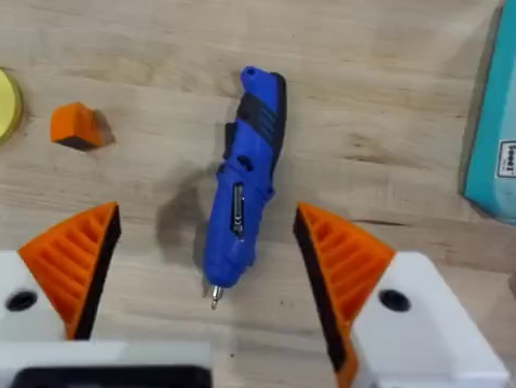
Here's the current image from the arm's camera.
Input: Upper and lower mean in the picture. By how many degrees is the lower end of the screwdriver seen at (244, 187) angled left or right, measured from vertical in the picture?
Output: 13° left
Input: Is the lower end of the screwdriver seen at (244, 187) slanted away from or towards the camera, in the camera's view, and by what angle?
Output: 5° towards
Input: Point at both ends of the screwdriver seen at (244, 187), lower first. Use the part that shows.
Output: (216, 302) and (271, 70)
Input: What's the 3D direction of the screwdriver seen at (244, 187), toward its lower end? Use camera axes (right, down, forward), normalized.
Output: (-0.23, 0.97, -0.07)
